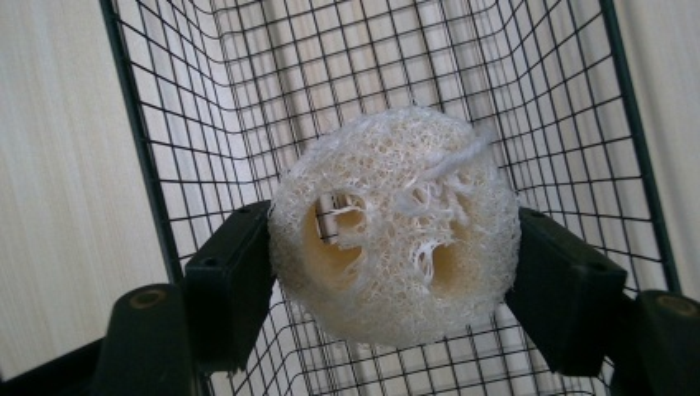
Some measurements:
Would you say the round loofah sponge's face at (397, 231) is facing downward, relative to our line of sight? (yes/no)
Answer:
Yes.
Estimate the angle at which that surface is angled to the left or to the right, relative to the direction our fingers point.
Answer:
Left by 2°.
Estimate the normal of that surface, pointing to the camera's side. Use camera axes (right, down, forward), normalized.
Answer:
(-0.03, 0.23, -0.97)
